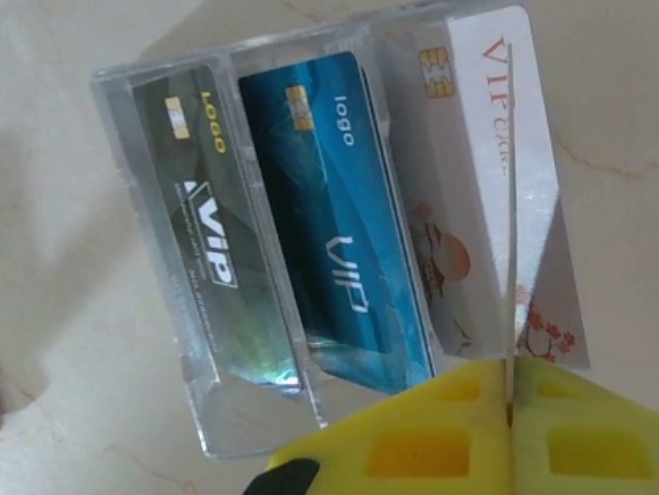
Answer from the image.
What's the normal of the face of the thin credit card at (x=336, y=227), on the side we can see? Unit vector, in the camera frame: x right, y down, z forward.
x=-0.77, y=0.34, z=-0.53
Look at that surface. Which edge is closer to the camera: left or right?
The right edge
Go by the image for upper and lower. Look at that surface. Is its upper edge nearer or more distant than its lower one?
Nearer
